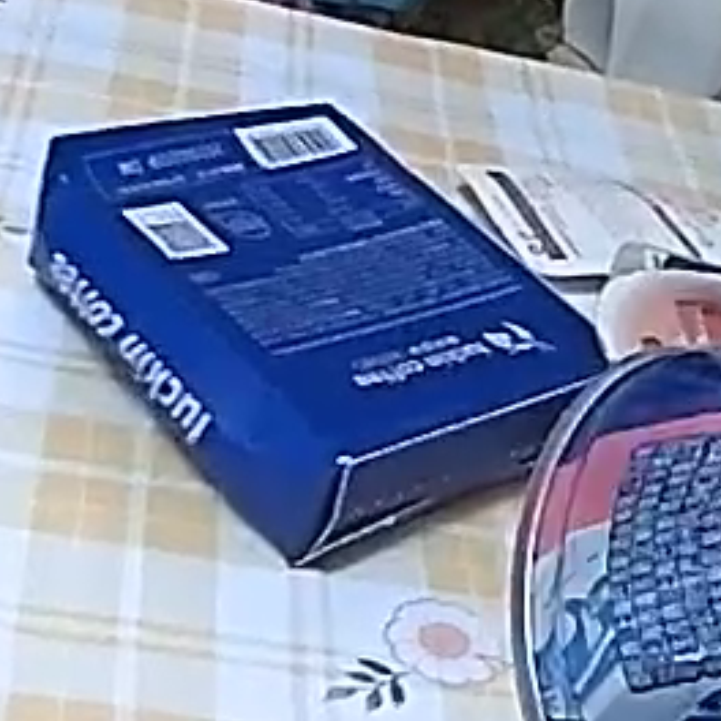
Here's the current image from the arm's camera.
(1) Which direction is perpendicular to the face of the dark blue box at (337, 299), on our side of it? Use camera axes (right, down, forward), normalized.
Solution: x=0.22, y=-0.80, z=-0.56
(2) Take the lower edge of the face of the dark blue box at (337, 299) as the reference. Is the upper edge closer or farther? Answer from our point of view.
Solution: Farther.
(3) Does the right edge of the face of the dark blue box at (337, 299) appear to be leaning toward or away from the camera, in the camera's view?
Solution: Away from the camera.
